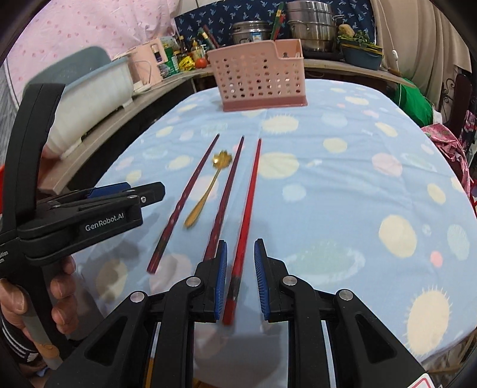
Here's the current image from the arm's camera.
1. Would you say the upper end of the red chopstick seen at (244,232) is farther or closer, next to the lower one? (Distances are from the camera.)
farther
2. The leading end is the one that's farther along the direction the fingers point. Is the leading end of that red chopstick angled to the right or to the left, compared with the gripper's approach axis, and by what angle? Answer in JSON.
{"direction": "right", "degrees": 11}
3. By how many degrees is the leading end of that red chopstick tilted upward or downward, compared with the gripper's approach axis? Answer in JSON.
{"direction": "up", "degrees": 35}
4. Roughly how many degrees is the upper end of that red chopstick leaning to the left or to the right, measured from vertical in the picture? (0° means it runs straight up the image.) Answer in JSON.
{"direction": "right", "degrees": 10}
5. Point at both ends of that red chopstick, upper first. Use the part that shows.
(260,138) and (226,325)
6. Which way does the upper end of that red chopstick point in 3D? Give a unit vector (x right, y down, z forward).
(0.17, -0.73, 0.67)
